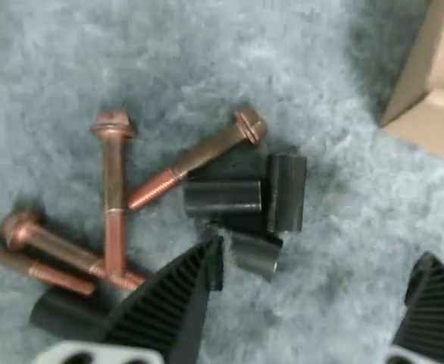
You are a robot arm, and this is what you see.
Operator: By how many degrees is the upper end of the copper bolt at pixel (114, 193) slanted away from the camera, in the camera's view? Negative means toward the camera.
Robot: 5
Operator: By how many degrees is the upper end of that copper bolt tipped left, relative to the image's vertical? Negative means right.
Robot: 1
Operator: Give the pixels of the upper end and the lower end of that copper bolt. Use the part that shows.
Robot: (112, 111) and (115, 277)
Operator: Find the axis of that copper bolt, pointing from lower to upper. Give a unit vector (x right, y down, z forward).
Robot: x=-0.04, y=-0.99, z=0.10
